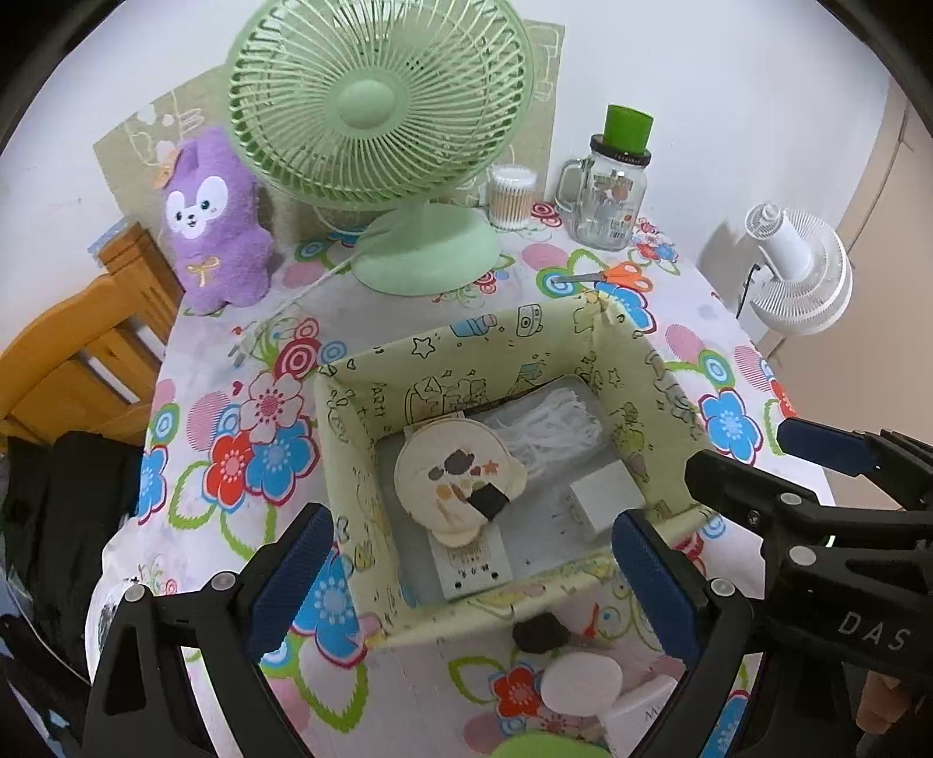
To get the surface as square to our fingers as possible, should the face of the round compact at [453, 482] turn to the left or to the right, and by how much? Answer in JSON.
{"turn": "right", "degrees": 9}
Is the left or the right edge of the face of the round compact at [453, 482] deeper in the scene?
The left edge.
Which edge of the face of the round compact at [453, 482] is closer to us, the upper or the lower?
The lower edge.
